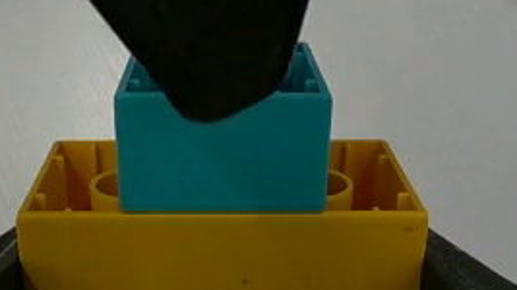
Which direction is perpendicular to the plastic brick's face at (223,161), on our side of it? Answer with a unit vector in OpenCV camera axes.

x=0.07, y=0.39, z=-0.92

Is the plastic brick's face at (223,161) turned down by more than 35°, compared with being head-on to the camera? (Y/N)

N

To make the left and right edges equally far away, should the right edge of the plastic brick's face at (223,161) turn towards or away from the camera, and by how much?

Turn it towards the camera by 2°.

